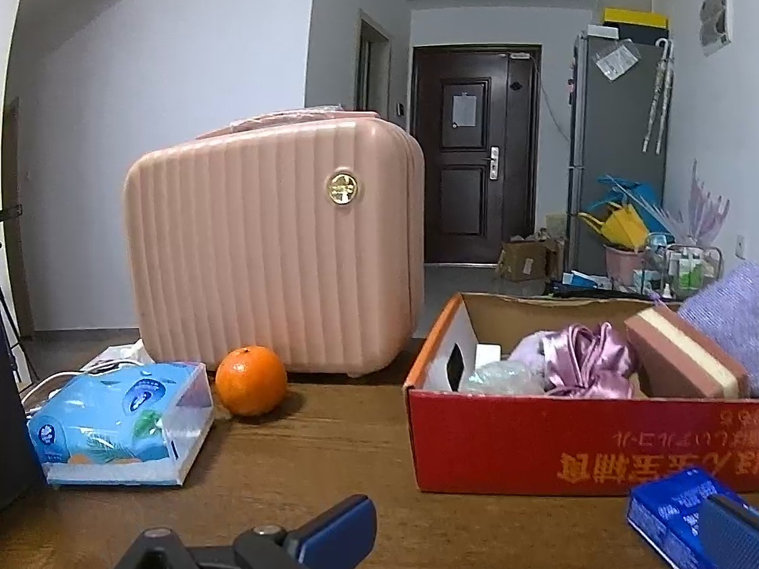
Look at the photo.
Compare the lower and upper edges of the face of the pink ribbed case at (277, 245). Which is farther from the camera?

Lower

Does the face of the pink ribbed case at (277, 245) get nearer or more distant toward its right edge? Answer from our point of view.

Nearer

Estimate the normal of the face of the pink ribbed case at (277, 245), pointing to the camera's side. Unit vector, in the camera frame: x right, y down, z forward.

(-0.24, 0.22, -0.95)

